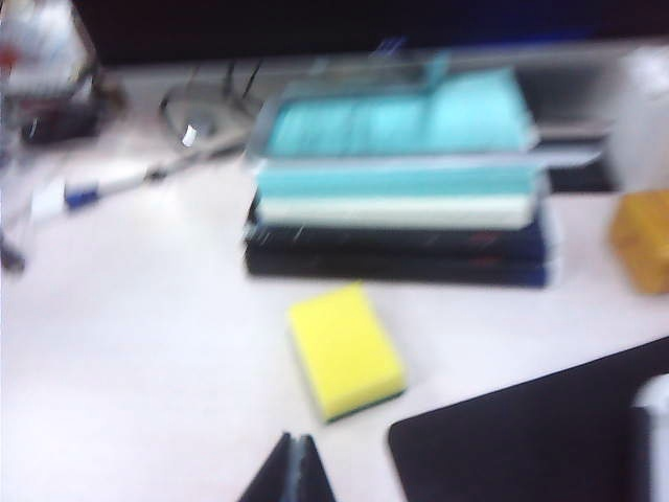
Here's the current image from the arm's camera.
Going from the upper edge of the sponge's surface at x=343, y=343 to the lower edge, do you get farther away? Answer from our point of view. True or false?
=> False
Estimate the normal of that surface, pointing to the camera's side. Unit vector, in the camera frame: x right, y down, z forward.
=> [-0.11, -0.69, -0.71]
